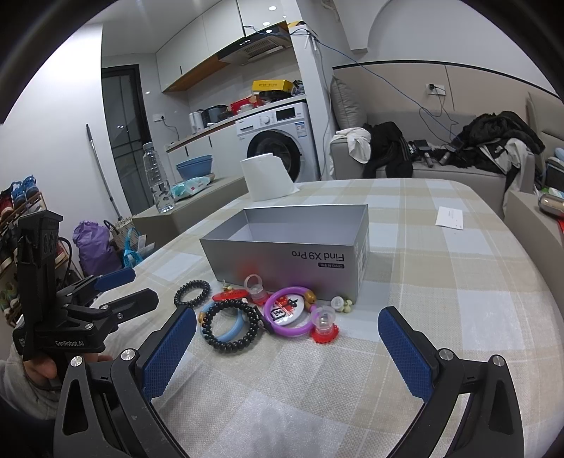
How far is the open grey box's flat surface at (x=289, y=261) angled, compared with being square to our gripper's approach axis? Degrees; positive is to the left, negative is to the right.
27
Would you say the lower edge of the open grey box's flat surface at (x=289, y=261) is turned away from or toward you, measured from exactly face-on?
Away
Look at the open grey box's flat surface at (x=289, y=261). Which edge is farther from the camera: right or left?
Left
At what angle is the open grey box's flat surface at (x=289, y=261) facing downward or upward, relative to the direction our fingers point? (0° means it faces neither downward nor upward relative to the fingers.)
Down by 18°
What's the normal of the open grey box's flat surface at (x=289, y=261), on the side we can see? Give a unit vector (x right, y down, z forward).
(-0.45, 0.44, -0.78)
